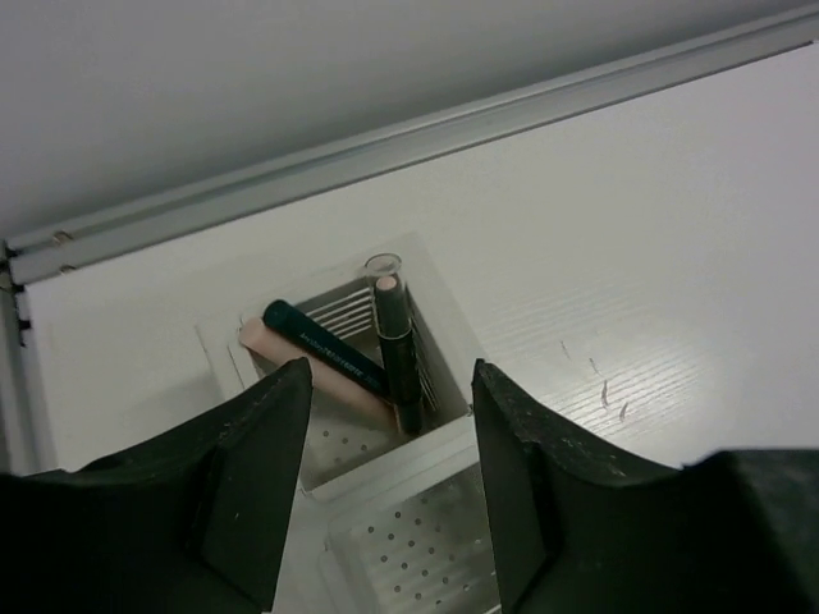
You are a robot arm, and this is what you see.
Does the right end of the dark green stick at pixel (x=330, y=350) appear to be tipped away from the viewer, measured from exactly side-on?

Yes

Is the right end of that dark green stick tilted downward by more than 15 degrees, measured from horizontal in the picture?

Yes

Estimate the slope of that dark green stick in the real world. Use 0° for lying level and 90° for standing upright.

35 degrees

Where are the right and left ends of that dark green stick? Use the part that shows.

(x=393, y=391) and (x=266, y=307)

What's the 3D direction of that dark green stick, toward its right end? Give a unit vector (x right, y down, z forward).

x=0.71, y=0.55, z=0.44

